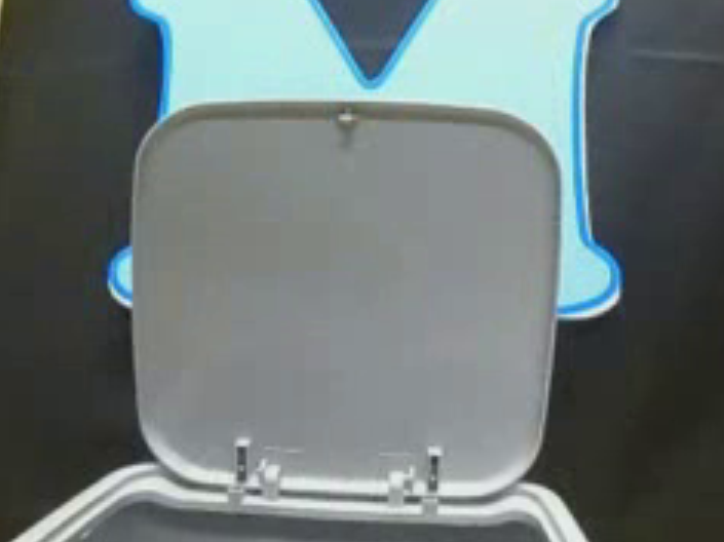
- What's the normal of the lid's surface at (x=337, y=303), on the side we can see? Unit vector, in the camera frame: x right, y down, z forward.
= [-0.04, 0.13, -0.99]
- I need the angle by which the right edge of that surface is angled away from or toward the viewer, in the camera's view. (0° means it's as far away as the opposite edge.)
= 4 deg toward the viewer
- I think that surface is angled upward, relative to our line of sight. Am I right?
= No
